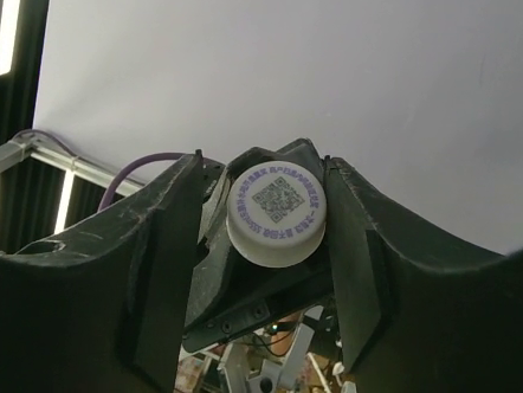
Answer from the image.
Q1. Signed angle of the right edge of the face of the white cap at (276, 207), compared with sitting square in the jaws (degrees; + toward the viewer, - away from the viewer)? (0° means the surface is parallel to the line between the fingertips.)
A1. 4

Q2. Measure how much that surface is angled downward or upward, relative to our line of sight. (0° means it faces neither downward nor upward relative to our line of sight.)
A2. upward by 26 degrees

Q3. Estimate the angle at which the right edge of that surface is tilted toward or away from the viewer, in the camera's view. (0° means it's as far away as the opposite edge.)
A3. toward the viewer by 3 degrees

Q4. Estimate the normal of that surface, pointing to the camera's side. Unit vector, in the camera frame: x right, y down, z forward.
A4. x=-0.08, y=-0.45, z=-0.89

